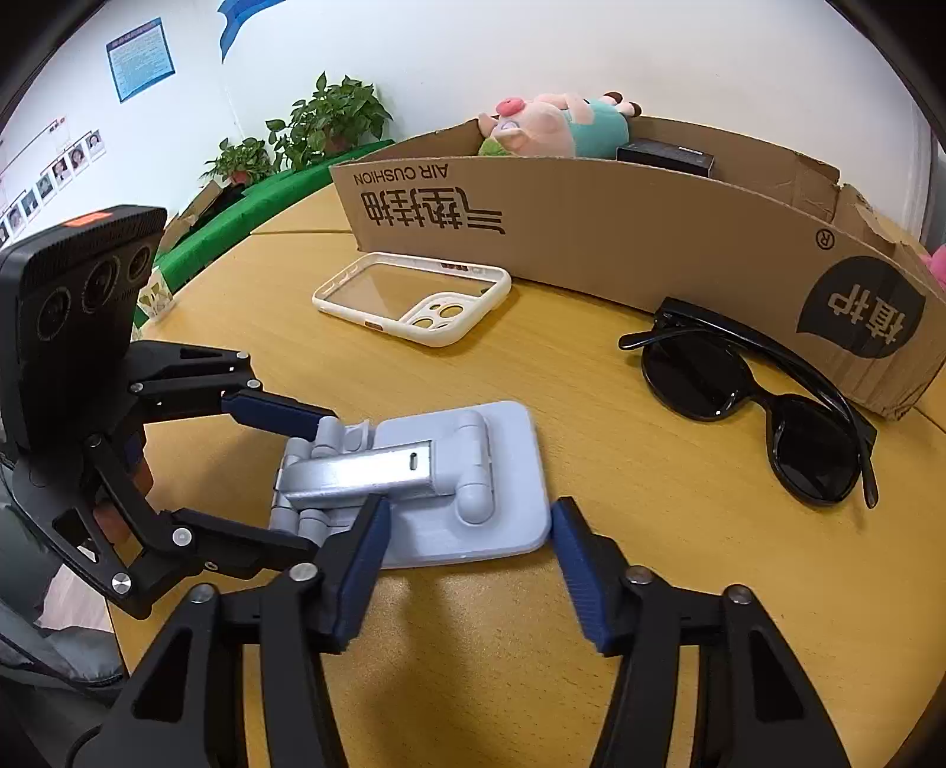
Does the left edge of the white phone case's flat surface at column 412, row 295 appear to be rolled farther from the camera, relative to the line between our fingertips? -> Yep.
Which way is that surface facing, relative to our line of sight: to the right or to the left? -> To the left.
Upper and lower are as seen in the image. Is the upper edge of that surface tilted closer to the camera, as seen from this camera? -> Nope.
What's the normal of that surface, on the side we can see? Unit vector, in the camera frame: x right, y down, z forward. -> (-0.20, -0.67, -0.72)
